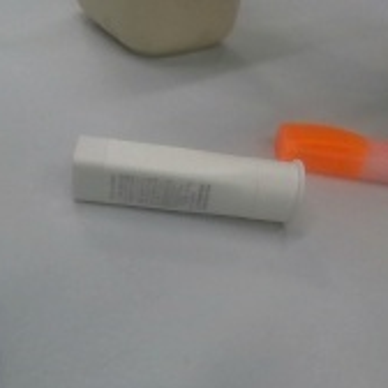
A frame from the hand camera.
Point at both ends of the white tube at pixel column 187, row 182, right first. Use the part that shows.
column 302, row 195 and column 73, row 168
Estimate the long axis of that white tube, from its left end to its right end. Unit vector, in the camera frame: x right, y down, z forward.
(0.99, 0.12, 0.09)
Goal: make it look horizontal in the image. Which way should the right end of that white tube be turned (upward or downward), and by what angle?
Turn it up by 7°.
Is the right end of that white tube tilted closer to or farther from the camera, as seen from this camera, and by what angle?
Farther by 5°.
